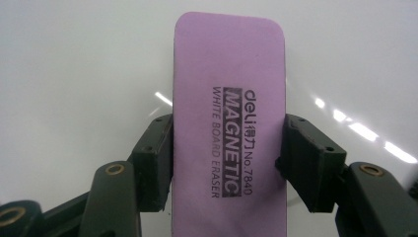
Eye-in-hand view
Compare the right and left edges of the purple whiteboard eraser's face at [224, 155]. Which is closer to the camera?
the left edge

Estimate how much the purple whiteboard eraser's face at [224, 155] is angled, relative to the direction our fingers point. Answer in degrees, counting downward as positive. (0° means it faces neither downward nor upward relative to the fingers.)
-19

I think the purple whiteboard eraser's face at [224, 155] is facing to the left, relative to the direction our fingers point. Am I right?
no

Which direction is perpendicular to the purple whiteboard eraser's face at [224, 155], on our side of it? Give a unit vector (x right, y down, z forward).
(0.16, -0.03, -0.99)

